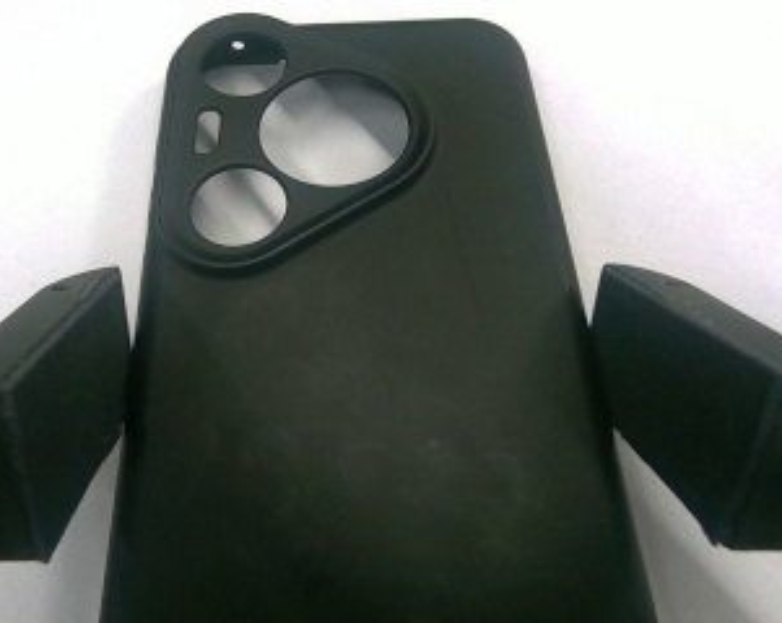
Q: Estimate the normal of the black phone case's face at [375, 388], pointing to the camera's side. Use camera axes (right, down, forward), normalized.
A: x=0.11, y=-0.41, z=-0.90
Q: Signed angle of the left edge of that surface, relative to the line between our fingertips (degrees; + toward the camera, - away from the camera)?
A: -1
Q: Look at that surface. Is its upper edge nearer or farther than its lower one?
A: farther
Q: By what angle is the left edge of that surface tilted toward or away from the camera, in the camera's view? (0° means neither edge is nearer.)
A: toward by 5°
